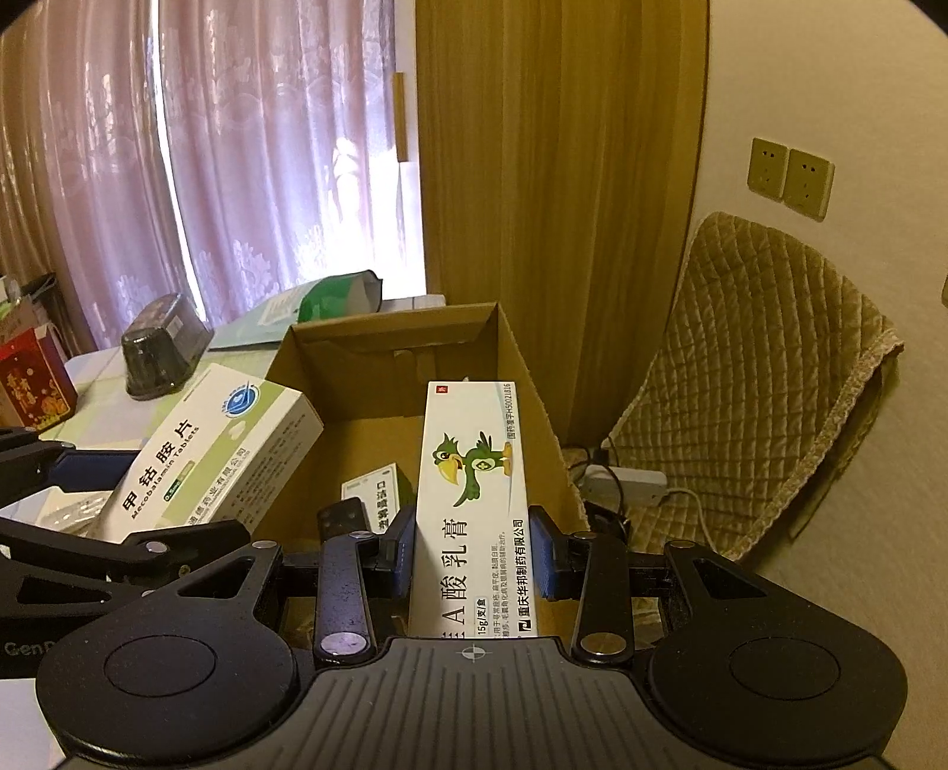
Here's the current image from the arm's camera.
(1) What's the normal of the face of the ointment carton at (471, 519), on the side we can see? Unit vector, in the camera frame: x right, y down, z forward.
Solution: [-0.01, -0.73, -0.69]
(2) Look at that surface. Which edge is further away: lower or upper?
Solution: Upper.
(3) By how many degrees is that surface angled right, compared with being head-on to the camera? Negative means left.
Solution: -1
